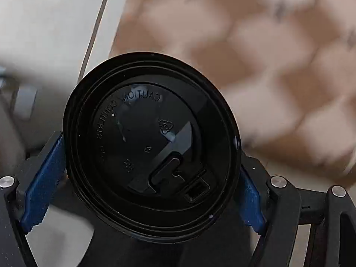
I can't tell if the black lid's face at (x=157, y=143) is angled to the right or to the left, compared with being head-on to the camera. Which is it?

Left

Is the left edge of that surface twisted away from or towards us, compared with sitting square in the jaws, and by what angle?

17° away

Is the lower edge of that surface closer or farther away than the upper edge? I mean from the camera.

Farther away

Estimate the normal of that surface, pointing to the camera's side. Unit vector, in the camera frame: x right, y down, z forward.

[-0.13, 0.12, -0.98]

